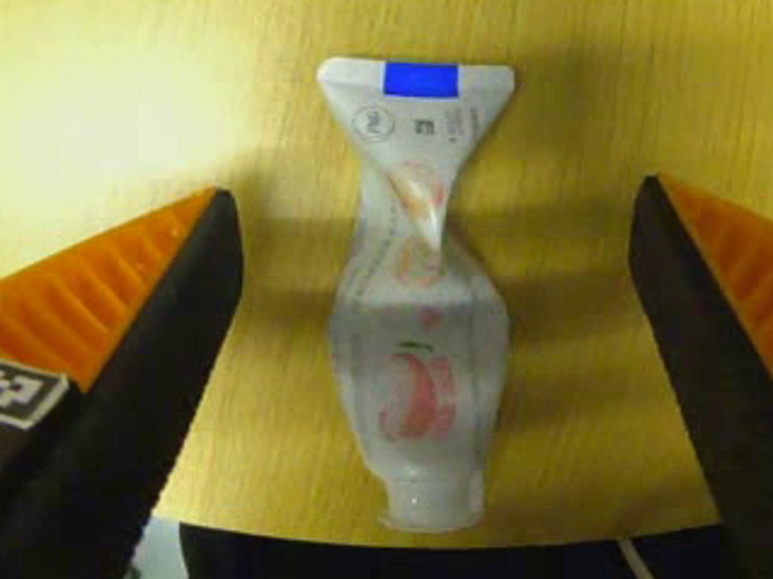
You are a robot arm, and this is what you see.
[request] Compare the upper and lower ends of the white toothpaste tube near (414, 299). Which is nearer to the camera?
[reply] the upper end
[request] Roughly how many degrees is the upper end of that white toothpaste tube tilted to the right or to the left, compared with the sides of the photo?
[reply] 3° to the left
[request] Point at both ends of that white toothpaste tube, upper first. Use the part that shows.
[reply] (404, 59) and (430, 531)
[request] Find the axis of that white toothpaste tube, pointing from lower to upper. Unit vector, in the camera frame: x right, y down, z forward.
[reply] (-0.04, -0.95, -0.30)
